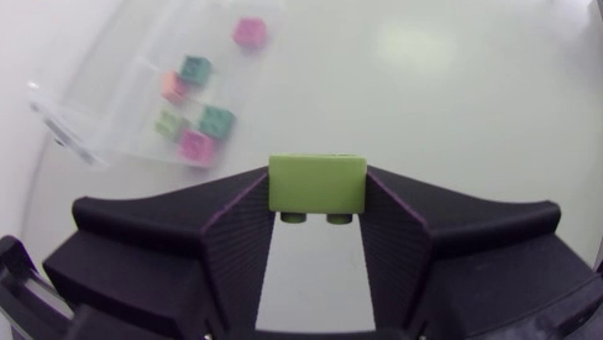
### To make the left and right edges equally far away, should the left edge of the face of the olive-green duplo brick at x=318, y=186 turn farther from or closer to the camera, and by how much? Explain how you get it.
Normal (right, down, forward): x=-0.10, y=0.19, z=-0.98
Result: turn it 2° closer to the camera

